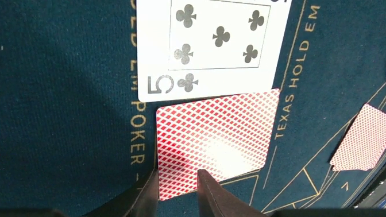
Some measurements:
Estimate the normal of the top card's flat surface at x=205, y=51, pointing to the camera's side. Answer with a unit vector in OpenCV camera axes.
(0.48, 0.34, -0.81)
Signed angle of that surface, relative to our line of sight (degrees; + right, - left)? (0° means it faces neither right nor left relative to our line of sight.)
31
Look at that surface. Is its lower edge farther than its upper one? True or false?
True
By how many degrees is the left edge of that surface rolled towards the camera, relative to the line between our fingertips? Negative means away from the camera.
26
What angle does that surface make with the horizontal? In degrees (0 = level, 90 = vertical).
0°
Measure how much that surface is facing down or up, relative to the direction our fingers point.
21° up
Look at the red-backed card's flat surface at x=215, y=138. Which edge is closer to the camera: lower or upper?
Upper
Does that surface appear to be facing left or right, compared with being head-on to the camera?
Right
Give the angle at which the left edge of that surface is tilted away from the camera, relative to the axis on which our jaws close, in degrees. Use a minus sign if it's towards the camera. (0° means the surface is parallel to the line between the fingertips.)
-26
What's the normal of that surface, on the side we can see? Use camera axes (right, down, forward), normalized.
(0.48, 0.33, -0.81)
